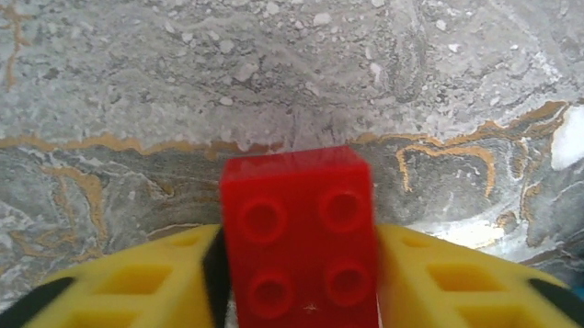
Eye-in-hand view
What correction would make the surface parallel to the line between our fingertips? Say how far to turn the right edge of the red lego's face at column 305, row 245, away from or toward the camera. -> turn it toward the camera by 5°
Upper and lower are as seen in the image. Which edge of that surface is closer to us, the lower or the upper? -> the upper edge
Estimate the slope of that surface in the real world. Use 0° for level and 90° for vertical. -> 2°
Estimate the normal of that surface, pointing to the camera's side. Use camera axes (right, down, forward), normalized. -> [0.07, 0.26, -0.96]
